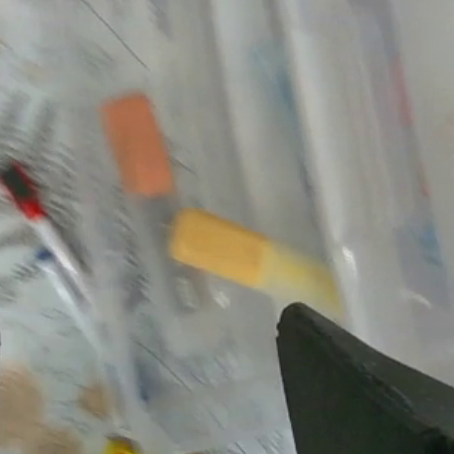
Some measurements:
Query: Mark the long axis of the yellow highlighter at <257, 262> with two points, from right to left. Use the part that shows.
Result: <346, 300> and <172, 227>
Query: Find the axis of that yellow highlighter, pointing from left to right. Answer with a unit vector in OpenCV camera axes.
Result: (0.81, 0.36, 0.46)
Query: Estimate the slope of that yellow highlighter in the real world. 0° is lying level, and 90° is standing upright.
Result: 9 degrees.
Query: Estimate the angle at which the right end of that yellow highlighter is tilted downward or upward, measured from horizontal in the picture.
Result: 23 degrees down.
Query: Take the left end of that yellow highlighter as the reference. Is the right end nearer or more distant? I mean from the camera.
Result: More distant.
